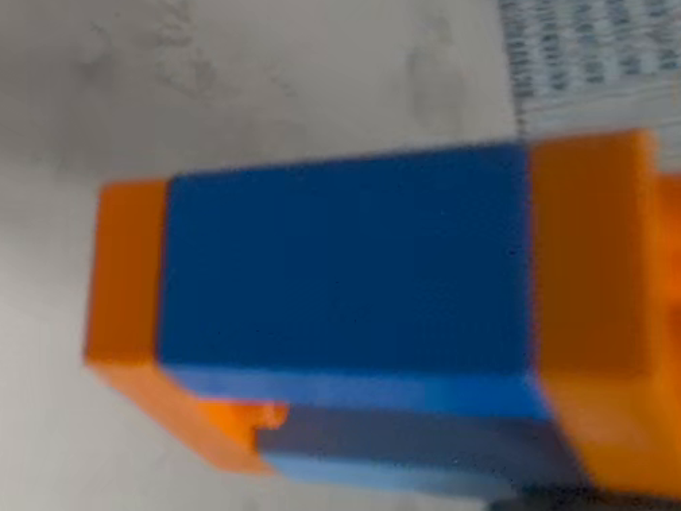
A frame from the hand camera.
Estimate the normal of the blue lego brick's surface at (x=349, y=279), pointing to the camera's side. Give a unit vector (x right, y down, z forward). [-0.18, -0.35, -0.92]
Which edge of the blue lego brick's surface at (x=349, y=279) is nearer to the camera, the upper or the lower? lower
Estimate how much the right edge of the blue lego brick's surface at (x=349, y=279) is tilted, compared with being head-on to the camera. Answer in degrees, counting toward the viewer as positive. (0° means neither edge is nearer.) 11
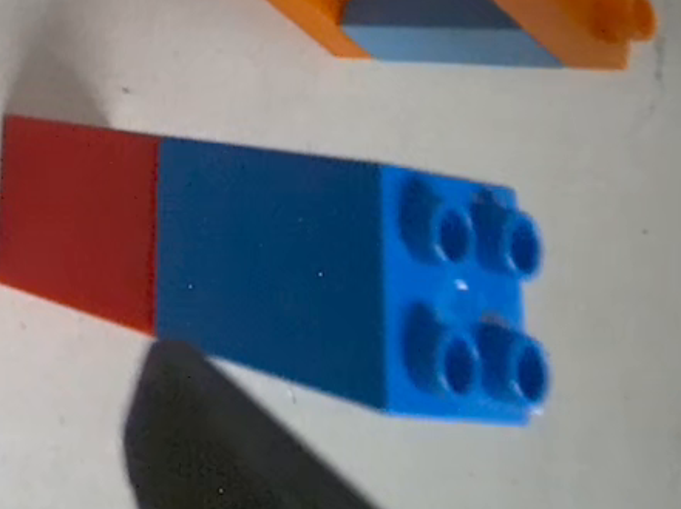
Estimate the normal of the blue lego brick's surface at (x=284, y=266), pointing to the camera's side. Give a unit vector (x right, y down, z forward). [-0.54, -0.01, -0.84]
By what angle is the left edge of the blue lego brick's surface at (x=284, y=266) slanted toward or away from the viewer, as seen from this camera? 35° away
